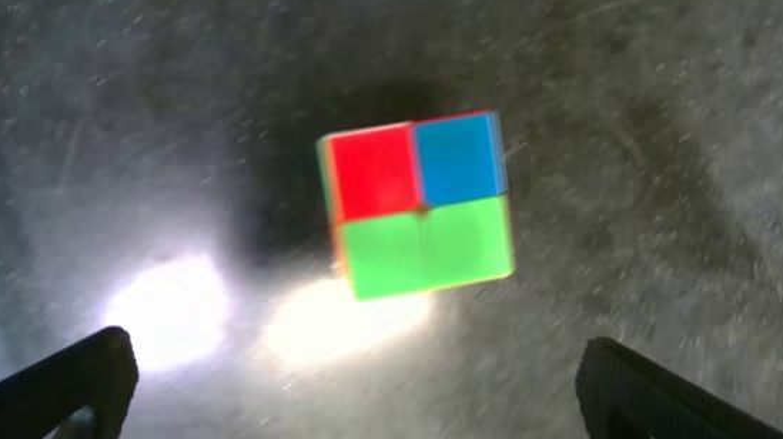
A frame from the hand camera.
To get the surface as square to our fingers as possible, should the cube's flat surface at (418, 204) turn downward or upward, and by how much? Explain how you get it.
Normal (right, down, forward): [0.15, 0.17, -0.97]
Fingers: [-0.04, -0.51, 0.86]
Result: turn it downward by 21°
